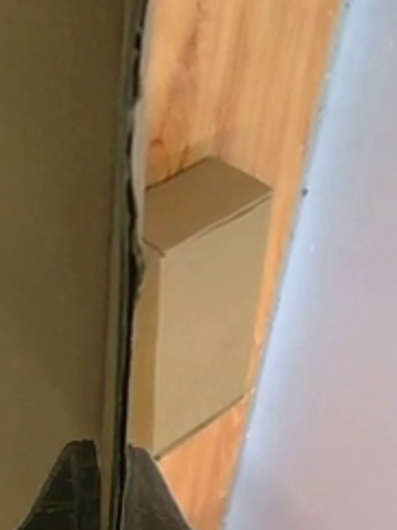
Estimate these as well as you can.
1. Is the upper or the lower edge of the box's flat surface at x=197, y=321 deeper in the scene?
lower
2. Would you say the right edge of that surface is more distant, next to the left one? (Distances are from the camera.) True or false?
true
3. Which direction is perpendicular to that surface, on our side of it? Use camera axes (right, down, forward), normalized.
(0.70, 0.47, -0.54)
